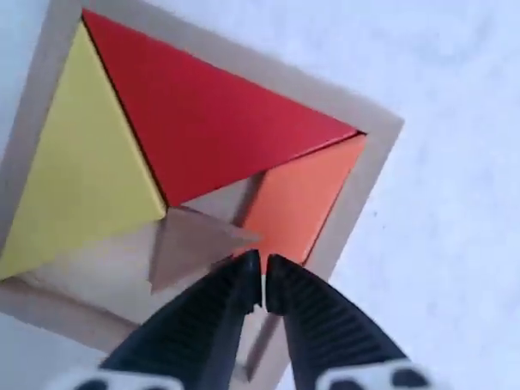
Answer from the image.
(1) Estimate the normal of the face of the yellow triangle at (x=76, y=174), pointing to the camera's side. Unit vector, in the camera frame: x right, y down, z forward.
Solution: (-0.05, 0.17, -0.98)
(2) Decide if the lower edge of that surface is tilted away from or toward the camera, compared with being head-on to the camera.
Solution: Away
